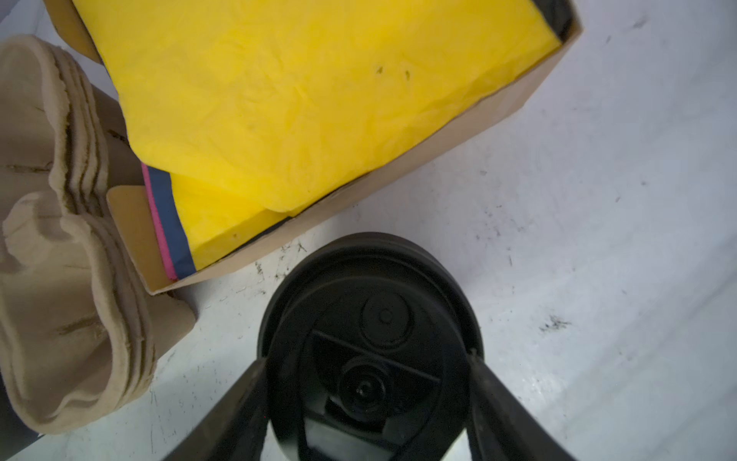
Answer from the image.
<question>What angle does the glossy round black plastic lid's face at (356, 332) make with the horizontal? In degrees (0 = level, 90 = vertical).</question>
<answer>10 deg</answer>
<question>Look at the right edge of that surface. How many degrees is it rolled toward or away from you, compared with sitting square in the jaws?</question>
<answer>5 deg toward</answer>
